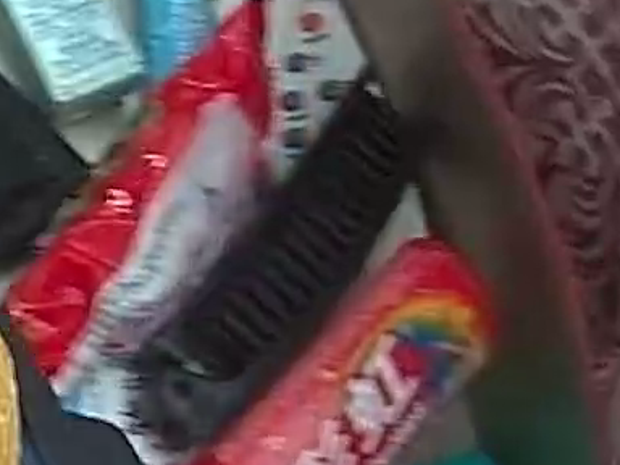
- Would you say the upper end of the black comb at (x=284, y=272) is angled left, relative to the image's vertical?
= No
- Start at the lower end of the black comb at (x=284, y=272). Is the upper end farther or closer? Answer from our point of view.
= Farther
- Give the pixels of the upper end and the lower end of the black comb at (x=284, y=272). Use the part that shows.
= (x=406, y=101) and (x=149, y=432)
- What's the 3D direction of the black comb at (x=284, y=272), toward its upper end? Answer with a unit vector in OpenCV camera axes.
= x=0.51, y=-0.64, z=0.57
